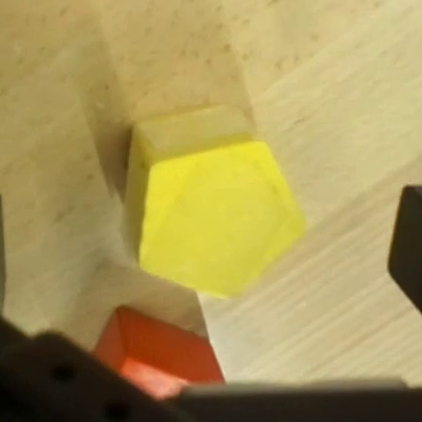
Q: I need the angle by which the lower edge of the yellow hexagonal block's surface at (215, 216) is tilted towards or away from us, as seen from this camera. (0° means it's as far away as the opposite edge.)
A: away by 24 degrees
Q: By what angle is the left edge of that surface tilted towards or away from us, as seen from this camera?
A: towards by 12 degrees
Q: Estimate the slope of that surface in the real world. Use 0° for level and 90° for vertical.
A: 5 degrees
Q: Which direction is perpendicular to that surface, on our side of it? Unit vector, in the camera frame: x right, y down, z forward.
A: (0.19, 0.39, -0.90)
